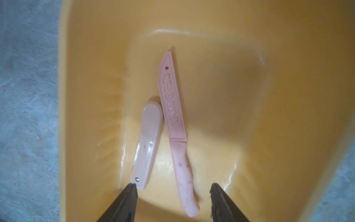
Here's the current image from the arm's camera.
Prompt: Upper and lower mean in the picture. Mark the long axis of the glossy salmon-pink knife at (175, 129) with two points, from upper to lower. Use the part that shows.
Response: (162, 50) and (189, 217)

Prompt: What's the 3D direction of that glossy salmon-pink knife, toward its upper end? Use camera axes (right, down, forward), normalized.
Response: x=-0.17, y=-0.98, z=-0.08

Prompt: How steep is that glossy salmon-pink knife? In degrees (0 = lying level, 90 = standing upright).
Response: 3°

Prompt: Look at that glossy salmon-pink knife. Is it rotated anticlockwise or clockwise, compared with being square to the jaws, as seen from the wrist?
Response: anticlockwise

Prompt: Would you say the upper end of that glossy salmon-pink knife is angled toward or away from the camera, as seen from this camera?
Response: toward the camera

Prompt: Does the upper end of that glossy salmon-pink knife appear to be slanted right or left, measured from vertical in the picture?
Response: left

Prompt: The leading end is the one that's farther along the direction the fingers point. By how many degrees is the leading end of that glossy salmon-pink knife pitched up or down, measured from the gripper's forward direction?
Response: 70° up

